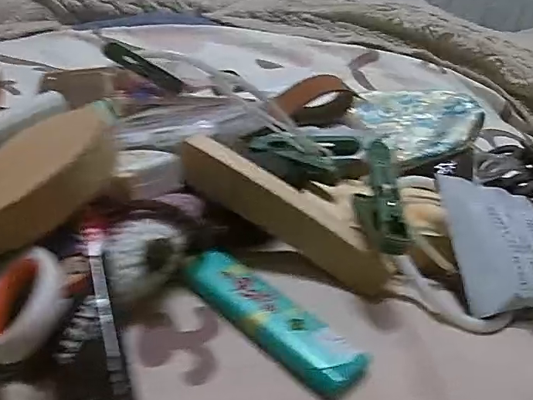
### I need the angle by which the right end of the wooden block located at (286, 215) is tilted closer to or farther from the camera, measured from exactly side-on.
0 degrees

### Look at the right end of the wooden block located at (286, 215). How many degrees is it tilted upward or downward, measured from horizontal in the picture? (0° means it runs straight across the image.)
33 degrees down

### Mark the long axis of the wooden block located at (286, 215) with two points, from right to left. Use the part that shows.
(389, 285) and (179, 151)

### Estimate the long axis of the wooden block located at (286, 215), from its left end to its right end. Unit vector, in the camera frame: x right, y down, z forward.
x=0.84, y=0.54, z=-0.05

